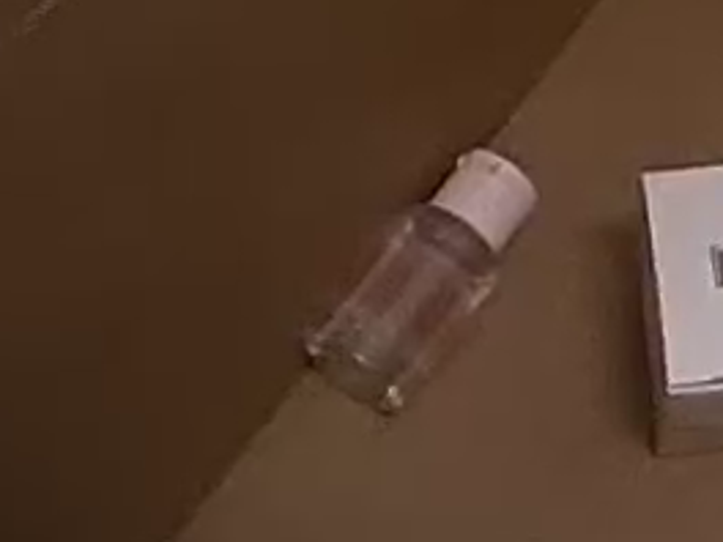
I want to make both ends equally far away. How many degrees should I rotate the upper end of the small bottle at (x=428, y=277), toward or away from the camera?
Turn it toward the camera by 10°.
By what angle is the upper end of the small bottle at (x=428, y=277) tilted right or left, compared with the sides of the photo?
Right by 36°.
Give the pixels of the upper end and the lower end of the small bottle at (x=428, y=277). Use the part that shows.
(x=511, y=161) and (x=344, y=392)
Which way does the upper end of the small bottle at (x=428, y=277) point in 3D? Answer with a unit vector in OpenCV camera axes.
(0.59, -0.80, 0.15)
